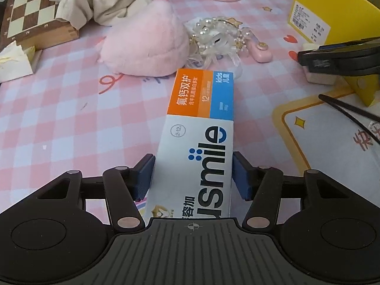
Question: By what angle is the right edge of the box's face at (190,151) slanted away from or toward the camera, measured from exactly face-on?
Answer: 0 degrees

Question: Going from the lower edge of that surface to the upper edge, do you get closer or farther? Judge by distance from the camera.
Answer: farther

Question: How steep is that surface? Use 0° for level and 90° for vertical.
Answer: 1 degree

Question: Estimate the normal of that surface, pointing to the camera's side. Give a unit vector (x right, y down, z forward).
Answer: x=-0.01, y=-0.49, z=-0.87

